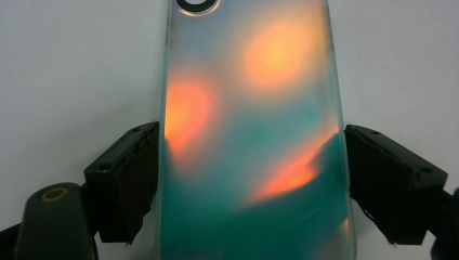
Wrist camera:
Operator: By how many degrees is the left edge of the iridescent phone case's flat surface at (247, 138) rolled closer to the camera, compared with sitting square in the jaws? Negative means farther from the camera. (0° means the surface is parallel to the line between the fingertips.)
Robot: -1
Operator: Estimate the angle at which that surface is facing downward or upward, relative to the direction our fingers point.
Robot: Up by 30°.
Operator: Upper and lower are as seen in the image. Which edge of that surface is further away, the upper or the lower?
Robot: Upper.
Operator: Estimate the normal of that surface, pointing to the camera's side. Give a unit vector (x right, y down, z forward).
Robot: [-0.02, -0.22, -0.98]
